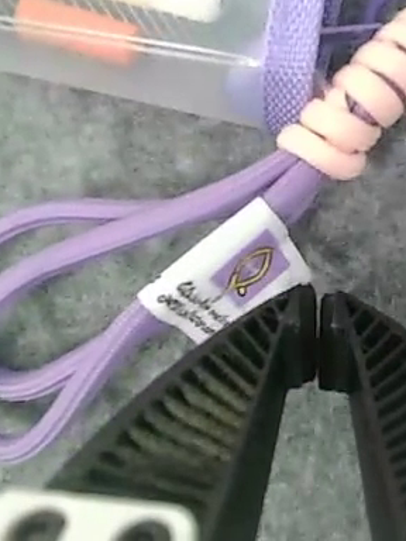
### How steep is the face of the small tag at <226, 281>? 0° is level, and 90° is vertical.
53 degrees

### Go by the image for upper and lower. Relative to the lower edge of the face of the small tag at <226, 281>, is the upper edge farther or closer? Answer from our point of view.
Closer

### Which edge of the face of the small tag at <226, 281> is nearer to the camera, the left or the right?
Left

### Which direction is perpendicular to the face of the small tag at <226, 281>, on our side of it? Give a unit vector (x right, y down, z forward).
x=0.19, y=0.70, z=-0.69

